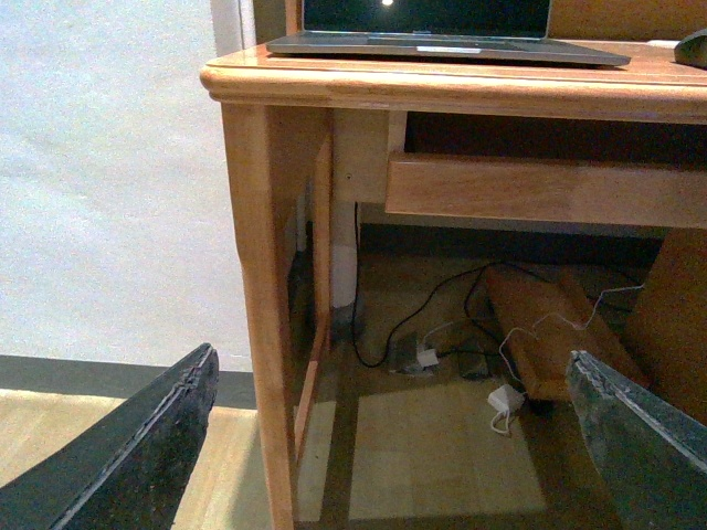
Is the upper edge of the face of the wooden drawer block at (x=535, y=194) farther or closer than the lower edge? Closer
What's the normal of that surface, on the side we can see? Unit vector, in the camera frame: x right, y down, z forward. (-0.08, 0.47, -0.88)
